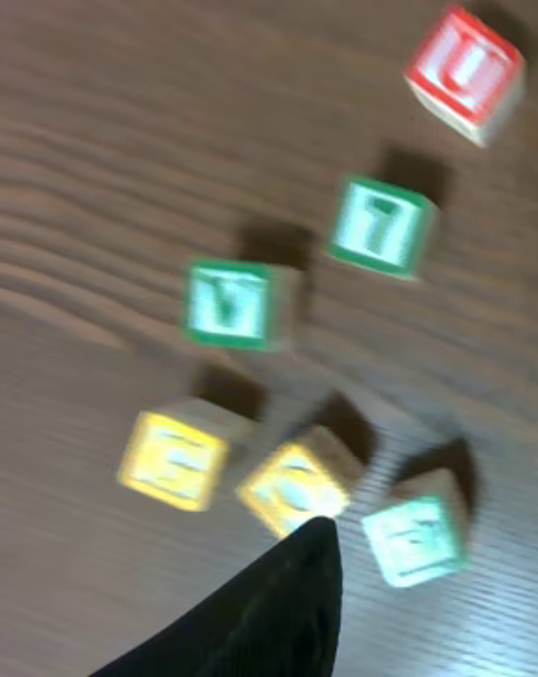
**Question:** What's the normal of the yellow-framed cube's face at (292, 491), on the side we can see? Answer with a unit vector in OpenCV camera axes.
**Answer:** x=-0.40, y=0.10, z=-0.91

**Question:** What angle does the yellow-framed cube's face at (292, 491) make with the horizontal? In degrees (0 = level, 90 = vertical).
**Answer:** 1 deg

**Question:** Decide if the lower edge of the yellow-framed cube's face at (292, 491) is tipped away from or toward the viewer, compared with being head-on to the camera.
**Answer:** away

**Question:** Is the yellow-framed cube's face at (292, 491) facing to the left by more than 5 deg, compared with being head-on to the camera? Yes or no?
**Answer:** yes

